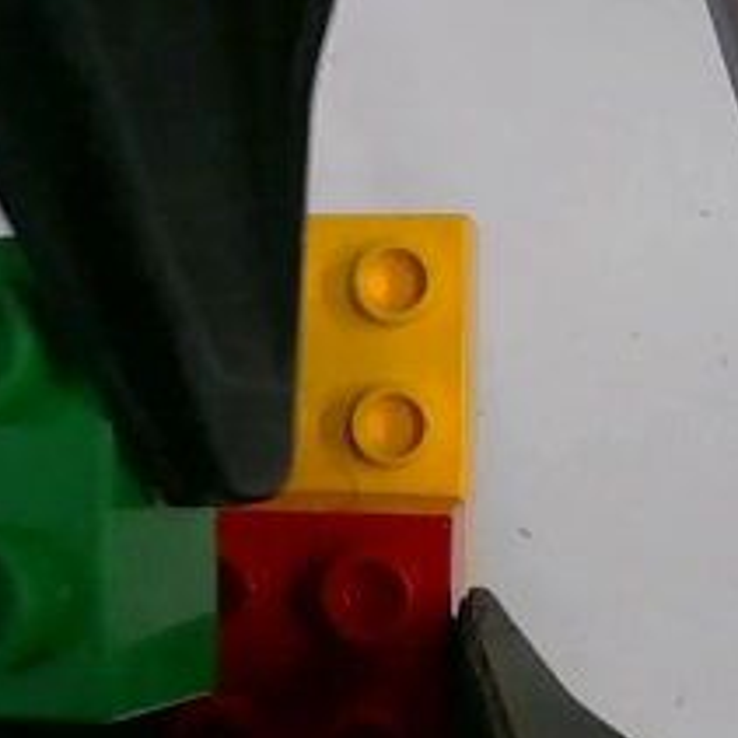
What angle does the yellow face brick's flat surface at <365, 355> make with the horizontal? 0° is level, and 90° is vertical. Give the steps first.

Normal (right, down, forward): x=-0.09, y=-0.06, z=-0.99
Up: x=0.35, y=-0.39, z=-0.85
Result: 33 deg.

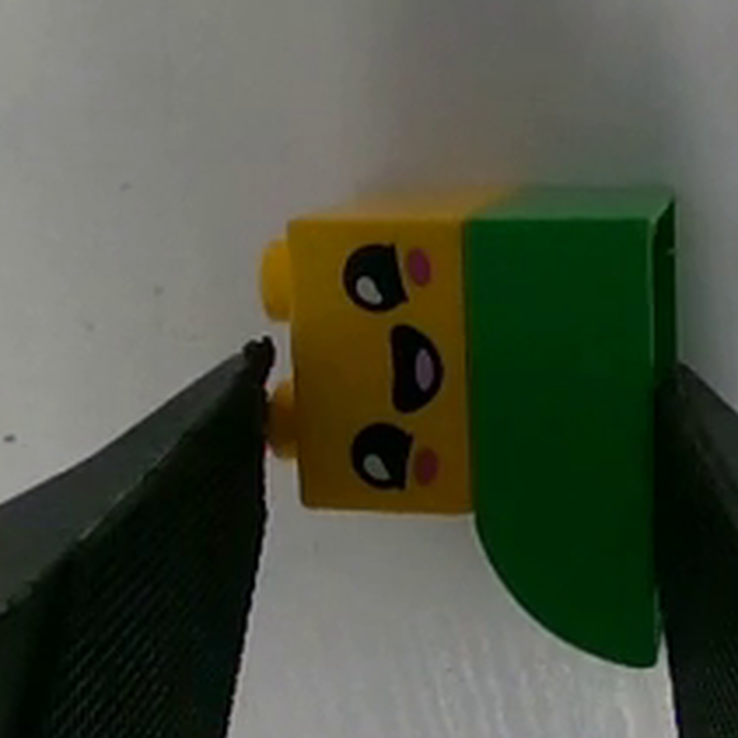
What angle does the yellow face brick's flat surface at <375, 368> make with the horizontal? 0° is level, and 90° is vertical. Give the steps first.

Normal (right, down, forward): x=-0.33, y=0.27, z=-0.90
Up: x=-0.29, y=0.22, z=-0.93
Result: 4 deg.

